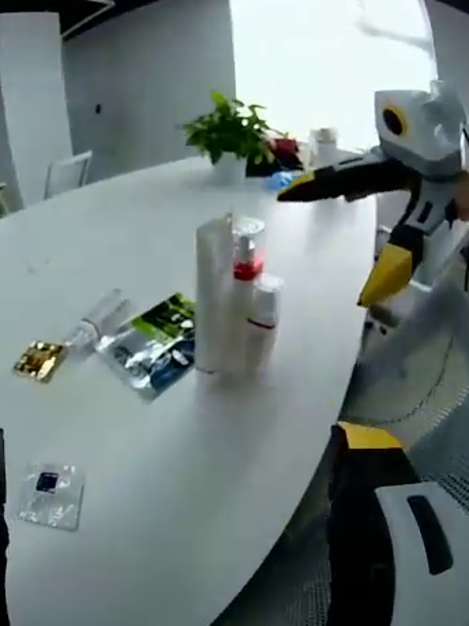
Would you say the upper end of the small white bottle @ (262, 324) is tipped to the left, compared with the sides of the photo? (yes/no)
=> no
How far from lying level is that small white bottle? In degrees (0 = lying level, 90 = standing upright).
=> 85°
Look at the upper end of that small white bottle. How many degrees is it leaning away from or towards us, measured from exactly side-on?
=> 36° towards
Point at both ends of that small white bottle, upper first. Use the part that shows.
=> (268, 274) and (253, 373)
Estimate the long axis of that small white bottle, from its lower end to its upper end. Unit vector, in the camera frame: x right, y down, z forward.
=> (0.07, -0.83, -0.55)
